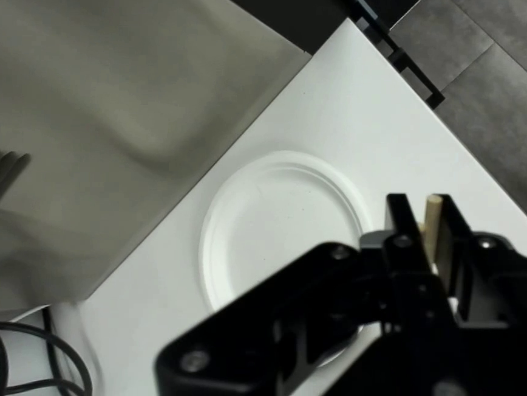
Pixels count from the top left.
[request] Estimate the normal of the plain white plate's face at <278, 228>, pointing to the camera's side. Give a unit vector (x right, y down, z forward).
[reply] [-0.57, -0.06, -0.82]
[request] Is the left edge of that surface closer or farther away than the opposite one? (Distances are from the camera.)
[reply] farther away
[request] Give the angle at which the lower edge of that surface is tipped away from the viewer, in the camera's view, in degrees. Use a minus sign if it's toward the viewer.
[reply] 0
